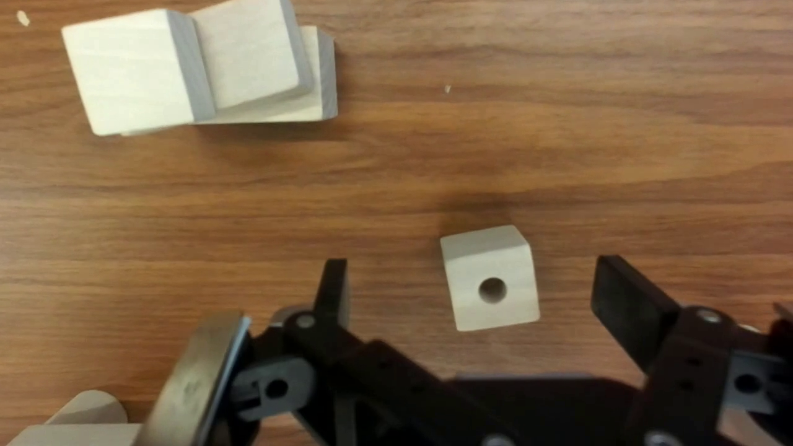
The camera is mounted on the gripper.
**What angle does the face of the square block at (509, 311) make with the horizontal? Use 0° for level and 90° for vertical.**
5 degrees

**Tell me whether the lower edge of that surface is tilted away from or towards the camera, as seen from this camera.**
Away

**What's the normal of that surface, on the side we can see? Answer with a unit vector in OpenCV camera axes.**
(-0.14, 0.18, -0.97)

